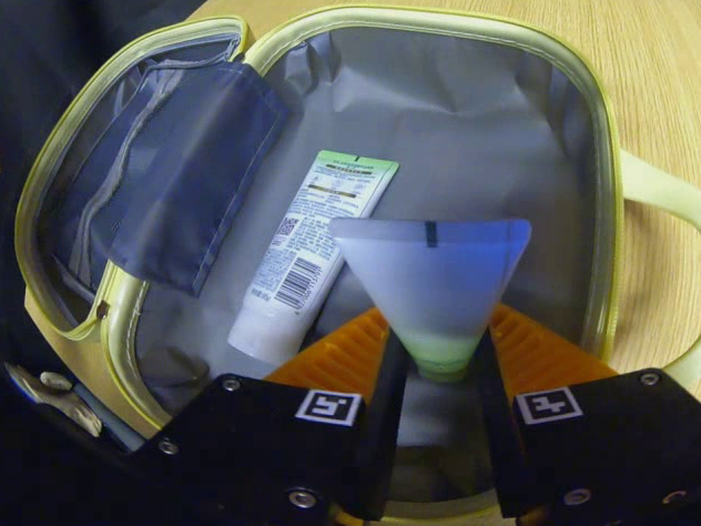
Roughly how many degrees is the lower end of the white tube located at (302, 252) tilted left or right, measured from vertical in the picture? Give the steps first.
Ends: lower (259, 360); upper (354, 145)
Result: left by 24 degrees

